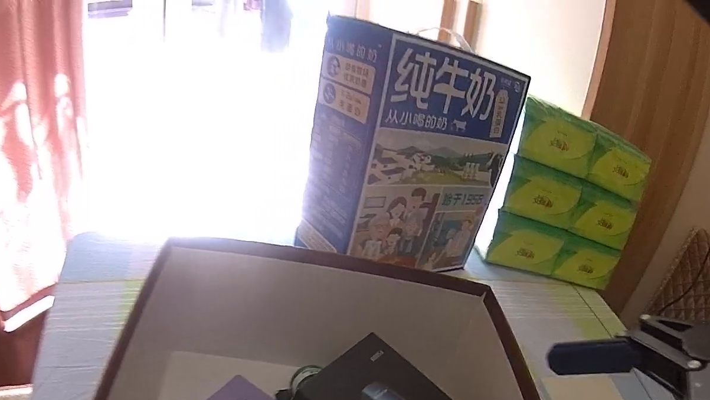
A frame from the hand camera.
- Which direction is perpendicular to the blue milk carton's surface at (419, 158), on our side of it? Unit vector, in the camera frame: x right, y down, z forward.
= (0.56, 0.45, -0.70)
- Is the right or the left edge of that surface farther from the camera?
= Right
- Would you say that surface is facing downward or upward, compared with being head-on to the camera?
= Down
